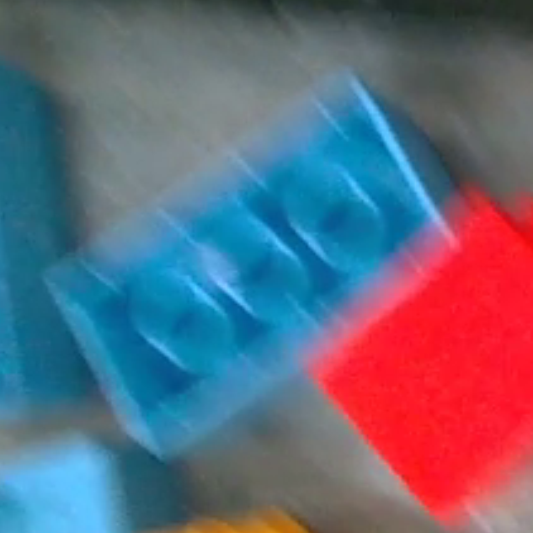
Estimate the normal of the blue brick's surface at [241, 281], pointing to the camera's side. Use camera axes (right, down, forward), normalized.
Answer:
x=-0.52, y=-0.08, z=-0.85
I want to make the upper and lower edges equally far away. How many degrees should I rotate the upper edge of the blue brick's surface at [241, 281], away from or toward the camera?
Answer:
turn it 5° toward the camera
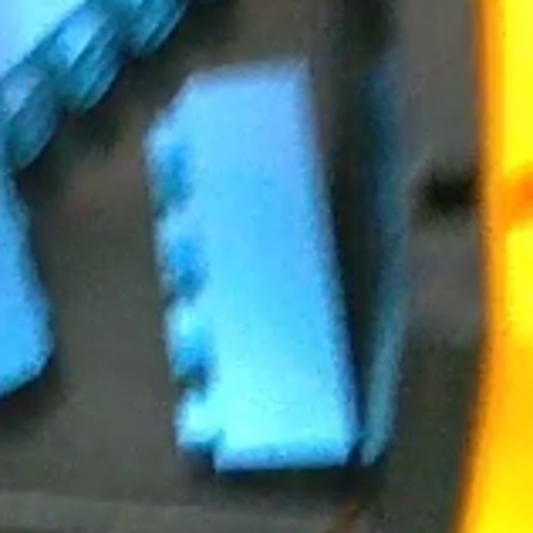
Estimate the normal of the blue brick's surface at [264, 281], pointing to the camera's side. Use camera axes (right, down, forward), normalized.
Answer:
x=0.02, y=-0.26, z=-0.96
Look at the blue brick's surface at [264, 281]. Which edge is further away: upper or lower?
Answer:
upper
